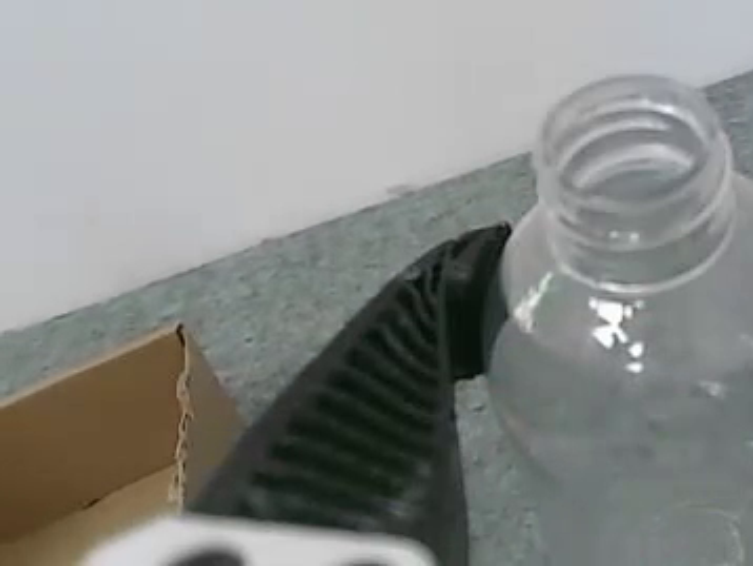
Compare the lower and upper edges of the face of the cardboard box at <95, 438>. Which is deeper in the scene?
Lower.
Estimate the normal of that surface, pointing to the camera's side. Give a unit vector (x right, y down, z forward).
(0.12, 0.51, -0.85)
